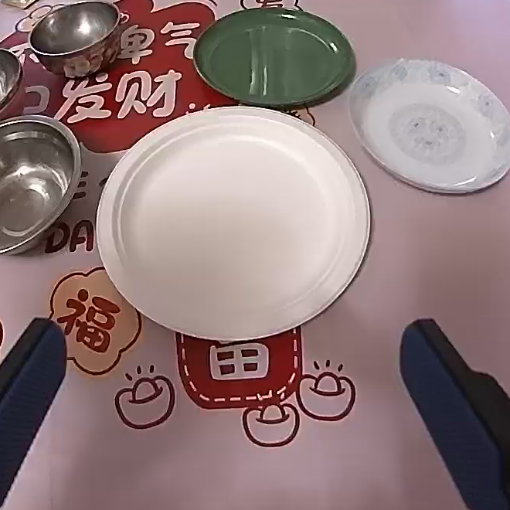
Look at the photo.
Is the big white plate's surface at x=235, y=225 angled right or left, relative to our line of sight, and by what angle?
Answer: Left by 3 degrees
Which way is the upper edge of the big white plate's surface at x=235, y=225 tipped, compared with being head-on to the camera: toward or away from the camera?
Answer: Away
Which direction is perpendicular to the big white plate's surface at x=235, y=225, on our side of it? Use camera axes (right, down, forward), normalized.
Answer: (-0.01, -0.46, -0.89)
